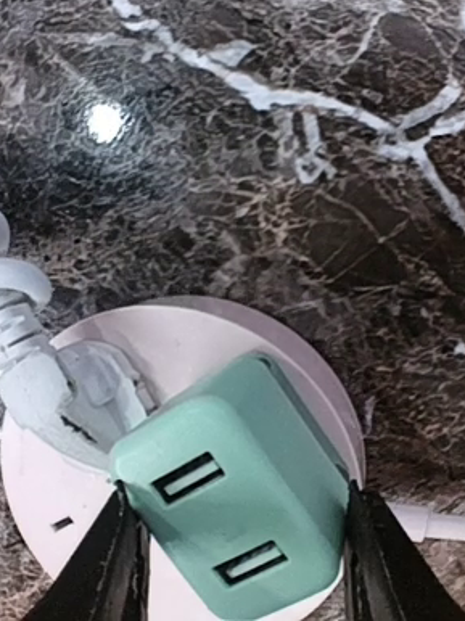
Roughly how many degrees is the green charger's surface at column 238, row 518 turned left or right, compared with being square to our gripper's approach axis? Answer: 3 deg left
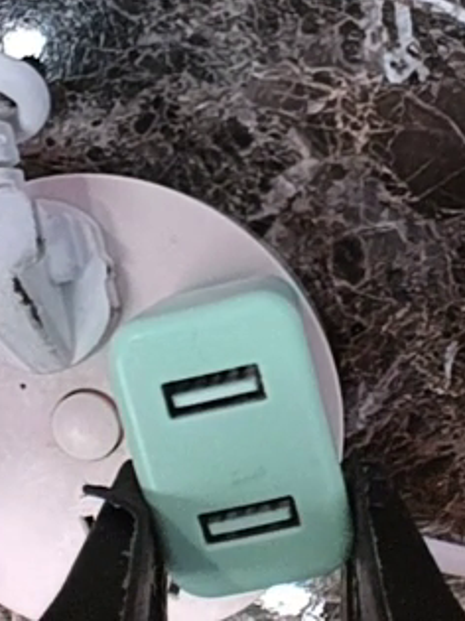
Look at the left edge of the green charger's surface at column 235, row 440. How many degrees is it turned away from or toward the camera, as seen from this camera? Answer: 3 deg away
